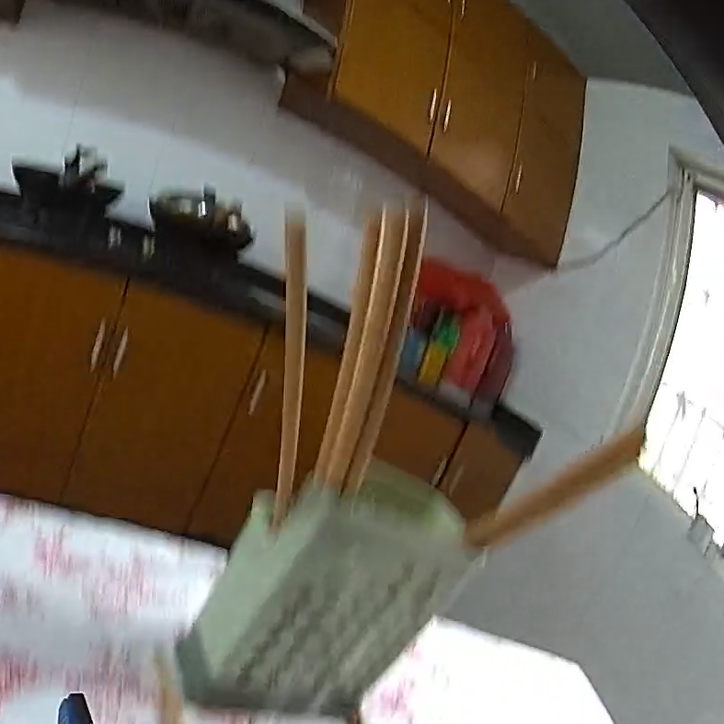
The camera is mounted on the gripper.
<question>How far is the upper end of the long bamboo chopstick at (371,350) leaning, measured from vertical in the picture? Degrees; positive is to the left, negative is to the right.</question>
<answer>-13</answer>
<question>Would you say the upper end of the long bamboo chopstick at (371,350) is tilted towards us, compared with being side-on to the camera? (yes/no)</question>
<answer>yes</answer>
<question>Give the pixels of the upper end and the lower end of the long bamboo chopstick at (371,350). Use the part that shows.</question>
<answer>(397,210) and (330,488)</answer>
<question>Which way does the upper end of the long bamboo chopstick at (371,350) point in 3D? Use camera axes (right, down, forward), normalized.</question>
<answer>(0.28, -0.88, -0.38)</answer>
